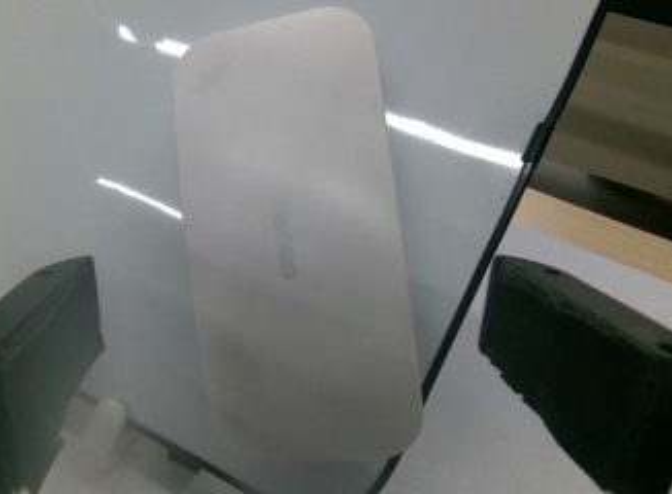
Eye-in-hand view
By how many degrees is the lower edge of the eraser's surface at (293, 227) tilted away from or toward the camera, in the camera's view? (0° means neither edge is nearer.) 3 degrees toward the camera.
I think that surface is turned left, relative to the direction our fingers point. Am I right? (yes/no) Yes.
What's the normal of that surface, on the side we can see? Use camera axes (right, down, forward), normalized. (-0.04, -0.01, -1.00)
